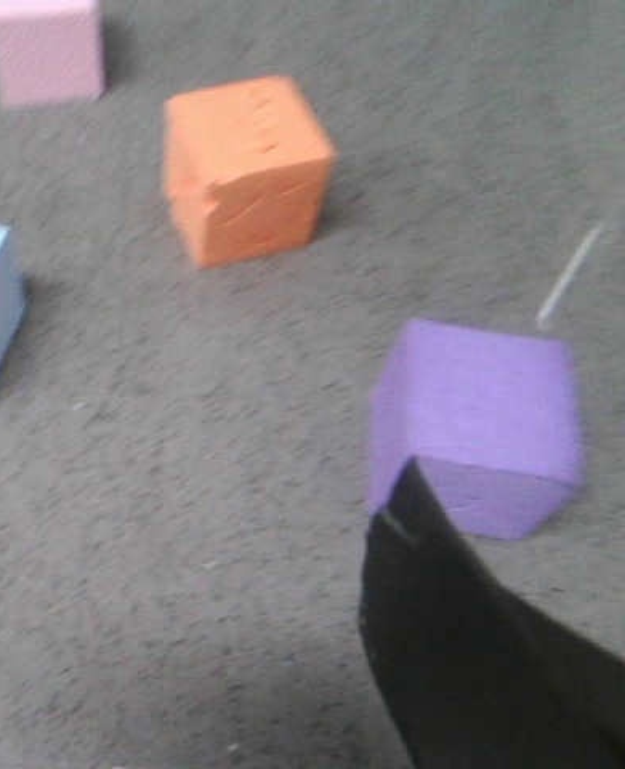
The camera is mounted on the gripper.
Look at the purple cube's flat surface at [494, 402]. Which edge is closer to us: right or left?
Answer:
The left edge
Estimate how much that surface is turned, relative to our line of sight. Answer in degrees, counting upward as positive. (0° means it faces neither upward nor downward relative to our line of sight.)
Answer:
32
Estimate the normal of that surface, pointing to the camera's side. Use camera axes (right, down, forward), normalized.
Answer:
[0.19, -0.51, -0.84]
